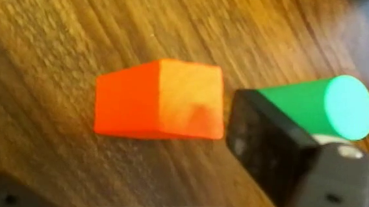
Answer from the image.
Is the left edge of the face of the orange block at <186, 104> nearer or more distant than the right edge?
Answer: nearer
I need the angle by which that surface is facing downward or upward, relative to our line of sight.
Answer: 6 degrees up
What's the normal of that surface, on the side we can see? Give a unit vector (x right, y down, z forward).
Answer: (0.56, -0.08, -0.82)
